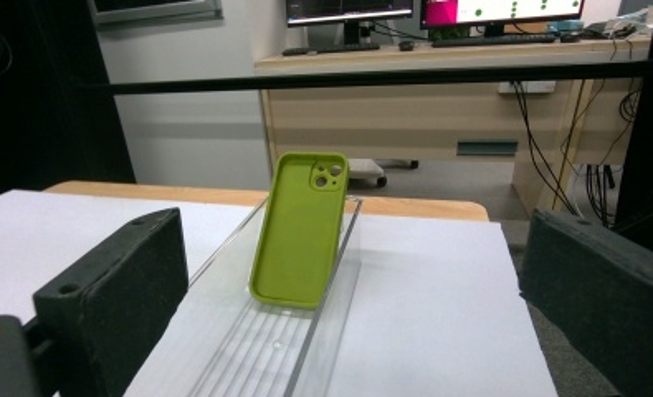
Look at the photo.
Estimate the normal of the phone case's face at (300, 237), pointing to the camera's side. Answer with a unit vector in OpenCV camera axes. (-0.17, -0.42, -0.89)
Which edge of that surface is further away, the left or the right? The left edge.
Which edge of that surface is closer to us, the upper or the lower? The lower edge.
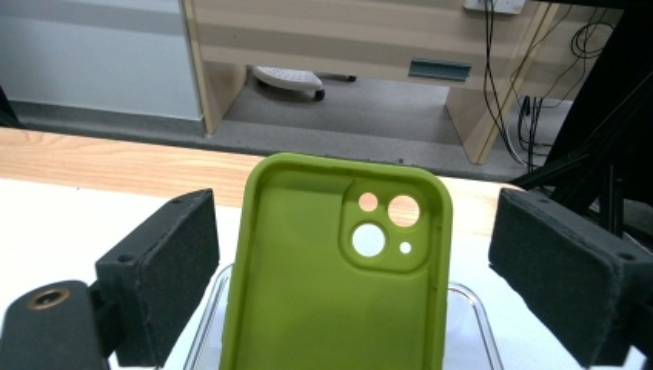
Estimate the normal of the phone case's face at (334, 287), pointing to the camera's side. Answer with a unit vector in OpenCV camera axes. (0.06, -0.17, -0.98)
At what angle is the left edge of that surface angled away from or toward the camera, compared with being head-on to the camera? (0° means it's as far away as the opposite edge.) 5° toward the camera.
